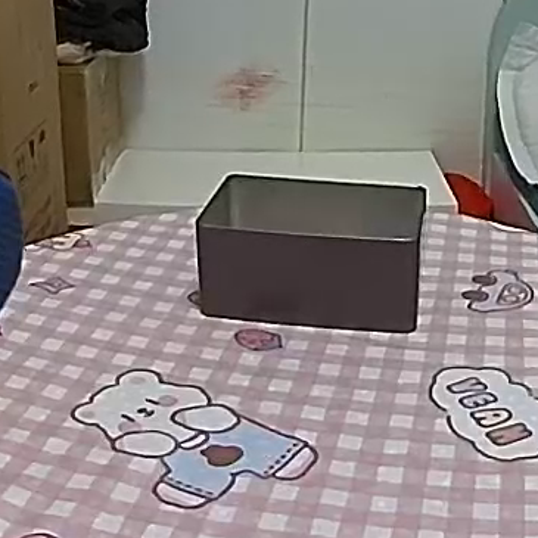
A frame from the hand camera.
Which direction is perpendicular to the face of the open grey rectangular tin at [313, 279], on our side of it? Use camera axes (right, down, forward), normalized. x=-0.20, y=0.44, z=-0.88
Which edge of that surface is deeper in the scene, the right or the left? Left.
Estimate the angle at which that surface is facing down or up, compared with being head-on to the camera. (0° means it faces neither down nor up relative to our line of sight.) 27 degrees down.
